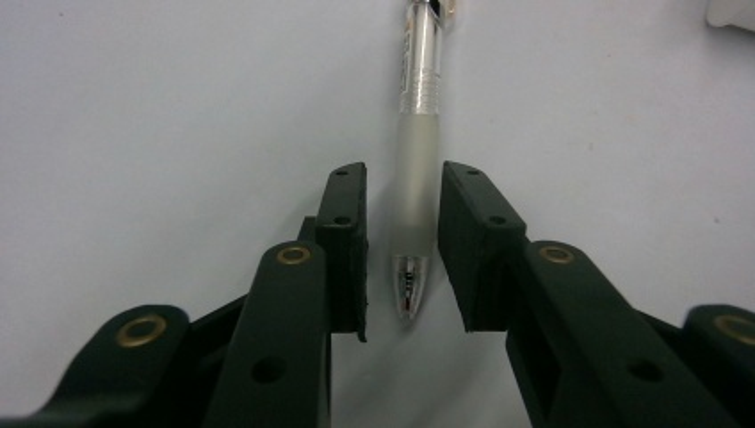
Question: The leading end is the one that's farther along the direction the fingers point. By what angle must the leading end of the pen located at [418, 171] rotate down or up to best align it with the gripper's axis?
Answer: turn it down by 62 degrees

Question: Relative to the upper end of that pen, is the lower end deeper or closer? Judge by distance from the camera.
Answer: closer

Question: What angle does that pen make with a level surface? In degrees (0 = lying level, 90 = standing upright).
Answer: 1 degree

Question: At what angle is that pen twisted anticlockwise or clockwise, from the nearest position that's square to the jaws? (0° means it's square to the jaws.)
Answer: clockwise by 5 degrees

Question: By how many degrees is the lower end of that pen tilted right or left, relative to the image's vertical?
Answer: left by 3 degrees

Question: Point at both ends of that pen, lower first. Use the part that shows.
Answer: [408, 327] and [428, 0]

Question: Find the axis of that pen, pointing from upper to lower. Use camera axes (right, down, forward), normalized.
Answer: (-0.08, 0.98, -0.19)

